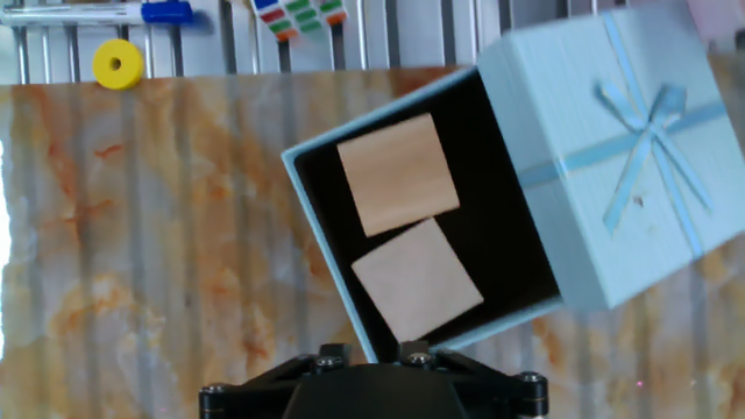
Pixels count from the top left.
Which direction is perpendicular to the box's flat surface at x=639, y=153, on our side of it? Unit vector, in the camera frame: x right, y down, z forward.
[0.35, -0.17, -0.92]
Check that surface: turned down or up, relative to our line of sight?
up
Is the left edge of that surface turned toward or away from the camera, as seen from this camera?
toward
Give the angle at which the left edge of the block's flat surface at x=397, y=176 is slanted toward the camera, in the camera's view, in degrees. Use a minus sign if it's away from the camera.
-2
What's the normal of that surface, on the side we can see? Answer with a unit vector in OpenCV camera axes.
[-0.08, 0.01, -1.00]
